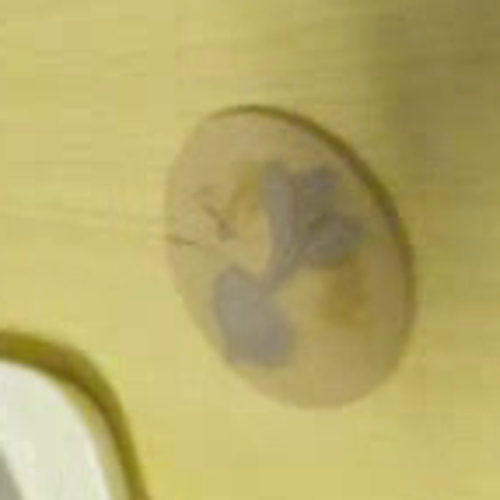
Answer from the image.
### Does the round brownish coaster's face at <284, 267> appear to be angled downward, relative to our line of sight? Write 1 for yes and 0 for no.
1

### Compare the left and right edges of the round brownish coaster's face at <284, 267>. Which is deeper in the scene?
Left

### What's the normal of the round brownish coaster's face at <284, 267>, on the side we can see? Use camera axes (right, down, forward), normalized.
(-0.70, 0.29, -0.65)

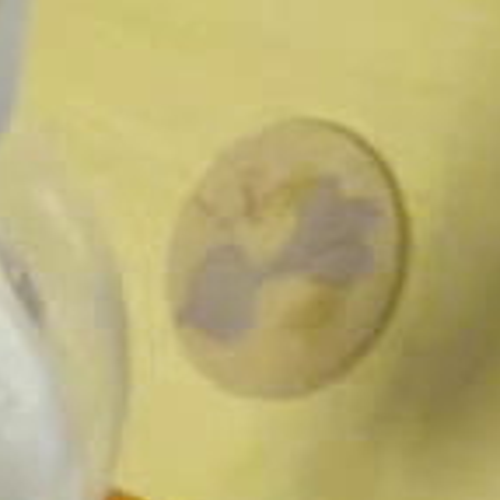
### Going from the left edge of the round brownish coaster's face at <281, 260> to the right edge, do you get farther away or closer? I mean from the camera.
Closer

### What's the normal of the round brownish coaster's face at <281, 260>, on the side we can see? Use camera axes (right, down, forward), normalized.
(-0.66, -0.12, -0.74)

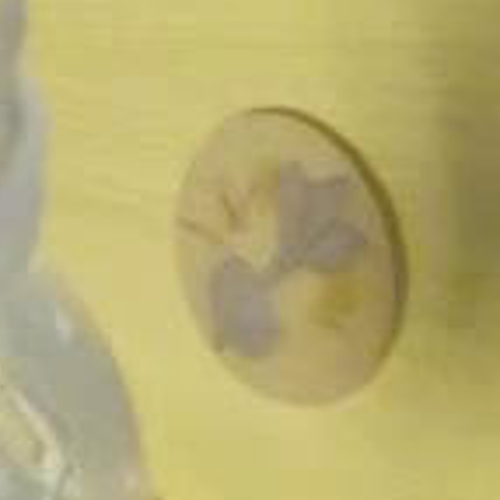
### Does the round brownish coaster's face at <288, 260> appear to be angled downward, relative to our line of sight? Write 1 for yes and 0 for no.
1

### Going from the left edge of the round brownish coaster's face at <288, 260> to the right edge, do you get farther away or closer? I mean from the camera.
Closer

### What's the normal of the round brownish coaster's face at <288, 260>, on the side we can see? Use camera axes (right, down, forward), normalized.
(-0.76, 0.18, -0.63)

